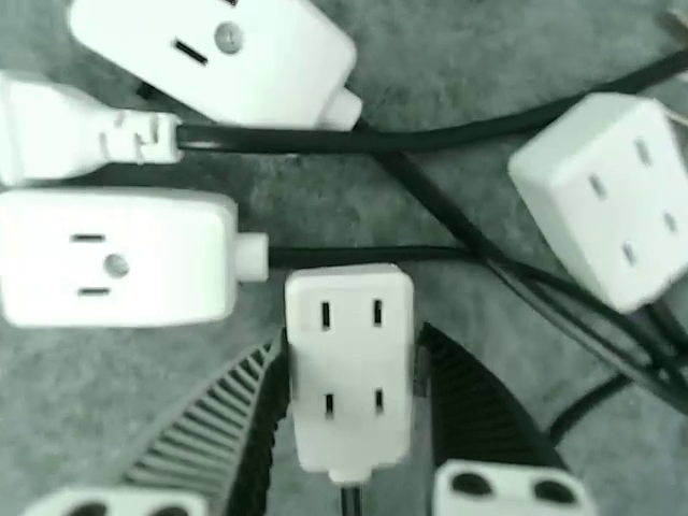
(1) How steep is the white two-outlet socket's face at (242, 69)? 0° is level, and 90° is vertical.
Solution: 16°
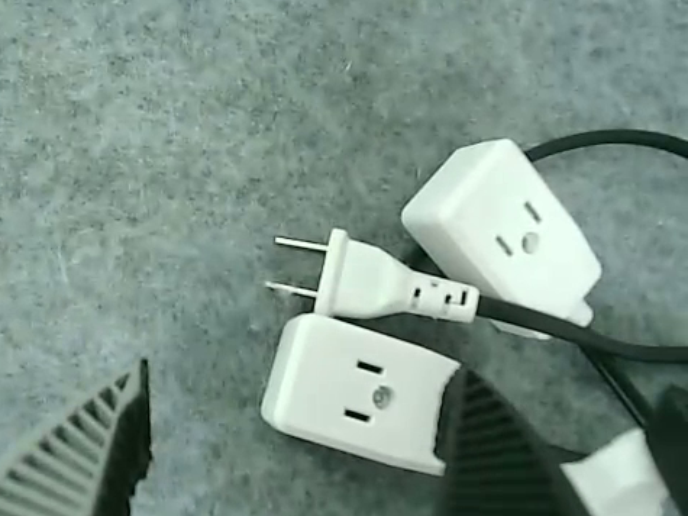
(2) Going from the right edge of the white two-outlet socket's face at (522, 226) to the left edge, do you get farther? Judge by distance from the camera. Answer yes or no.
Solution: no
